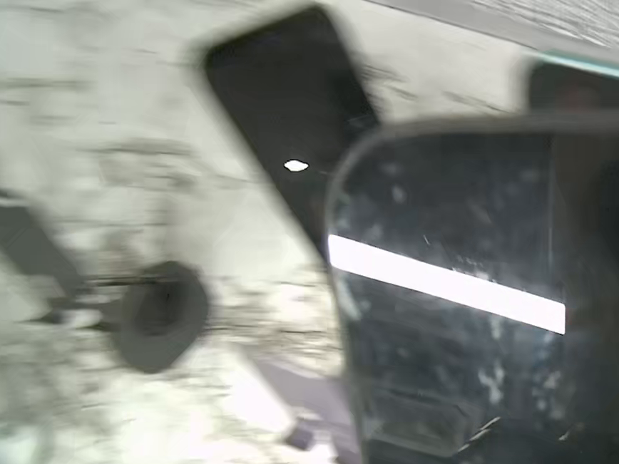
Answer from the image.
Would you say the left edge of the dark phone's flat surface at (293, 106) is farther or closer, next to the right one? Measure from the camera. Farther.
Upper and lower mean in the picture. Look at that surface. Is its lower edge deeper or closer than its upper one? Deeper.
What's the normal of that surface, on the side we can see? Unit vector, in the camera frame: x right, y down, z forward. (-0.18, 0.35, -0.92)
